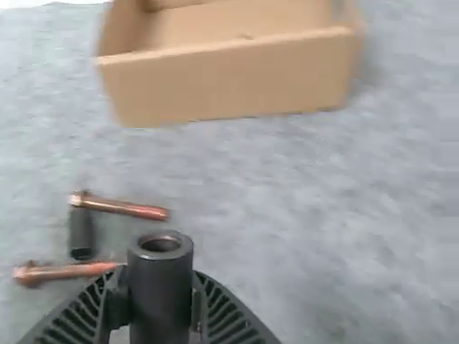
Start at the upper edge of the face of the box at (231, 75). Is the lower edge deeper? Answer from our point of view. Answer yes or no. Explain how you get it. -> Normal (right, down, forward): (-0.02, 0.78, -0.63)
Result: yes
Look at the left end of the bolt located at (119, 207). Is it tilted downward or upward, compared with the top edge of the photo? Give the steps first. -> Ends: left (69, 197); right (167, 216)
Result: up
